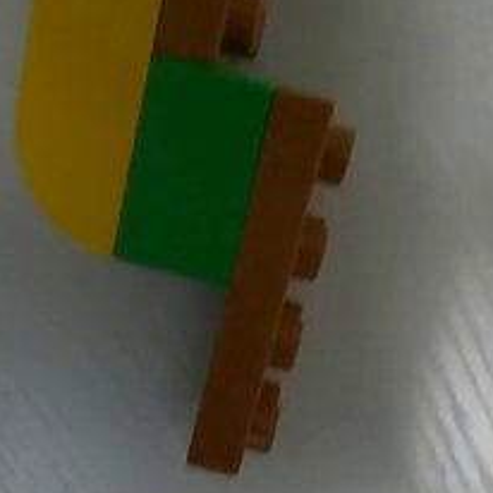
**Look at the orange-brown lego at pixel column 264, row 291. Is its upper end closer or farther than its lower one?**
closer

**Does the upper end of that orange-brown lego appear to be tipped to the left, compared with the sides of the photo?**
no

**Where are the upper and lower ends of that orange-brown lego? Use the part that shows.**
column 307, row 96 and column 223, row 472

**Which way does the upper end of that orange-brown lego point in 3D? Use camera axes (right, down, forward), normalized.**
(0.21, -0.97, -0.14)

